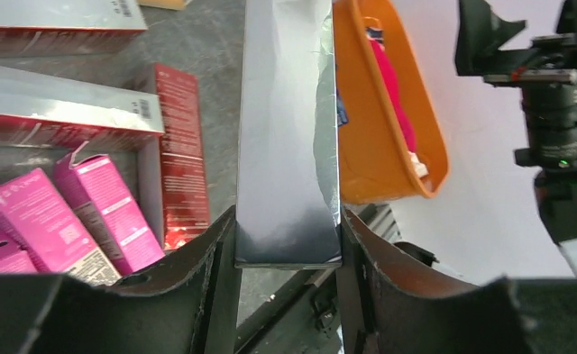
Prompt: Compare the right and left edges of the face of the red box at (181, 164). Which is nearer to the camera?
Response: left

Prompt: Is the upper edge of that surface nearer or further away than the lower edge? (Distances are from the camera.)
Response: further away

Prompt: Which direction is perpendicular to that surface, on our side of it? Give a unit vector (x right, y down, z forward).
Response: (0.77, -0.24, -0.58)

